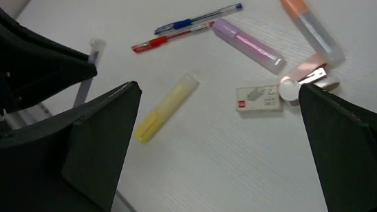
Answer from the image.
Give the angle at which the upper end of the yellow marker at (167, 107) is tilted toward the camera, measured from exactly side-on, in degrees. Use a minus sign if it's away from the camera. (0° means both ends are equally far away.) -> 10
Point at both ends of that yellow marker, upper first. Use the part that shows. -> (194, 77) and (137, 139)
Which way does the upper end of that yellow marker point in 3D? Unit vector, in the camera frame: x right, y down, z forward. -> x=0.66, y=-0.74, z=-0.12
